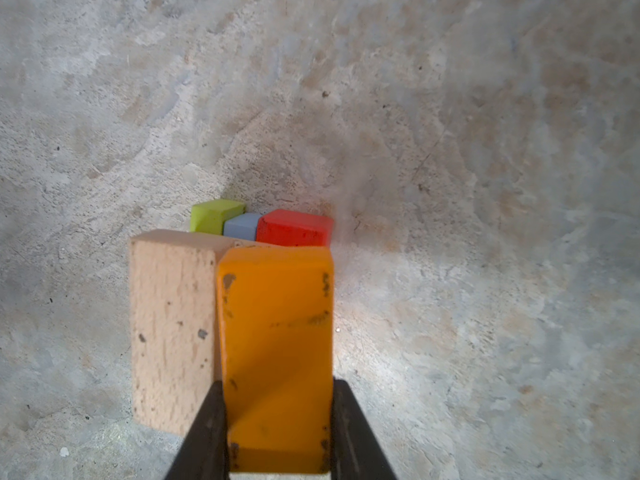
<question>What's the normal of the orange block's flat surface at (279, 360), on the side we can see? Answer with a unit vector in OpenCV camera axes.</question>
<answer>(0.04, 0.20, -0.98)</answer>
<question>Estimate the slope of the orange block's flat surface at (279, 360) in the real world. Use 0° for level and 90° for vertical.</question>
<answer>10 deg</answer>
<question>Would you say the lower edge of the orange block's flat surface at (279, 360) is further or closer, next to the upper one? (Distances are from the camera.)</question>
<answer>further</answer>
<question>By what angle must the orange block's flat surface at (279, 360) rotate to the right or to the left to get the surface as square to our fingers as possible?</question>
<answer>turn it right by 5 deg</answer>
